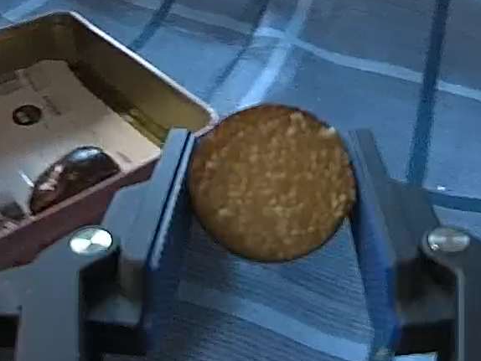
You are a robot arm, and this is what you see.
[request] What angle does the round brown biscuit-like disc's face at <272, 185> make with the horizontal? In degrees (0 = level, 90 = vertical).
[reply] 27°
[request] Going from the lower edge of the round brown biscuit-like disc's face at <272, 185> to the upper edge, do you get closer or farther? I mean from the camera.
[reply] Farther
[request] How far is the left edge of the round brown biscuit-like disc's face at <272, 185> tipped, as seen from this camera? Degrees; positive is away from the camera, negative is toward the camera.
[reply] 2
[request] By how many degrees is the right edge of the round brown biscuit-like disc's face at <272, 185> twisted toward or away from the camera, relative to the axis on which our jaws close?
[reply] 3° toward
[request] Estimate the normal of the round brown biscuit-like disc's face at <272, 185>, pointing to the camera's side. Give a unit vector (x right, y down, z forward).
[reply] x=-0.09, y=-0.31, z=-0.95
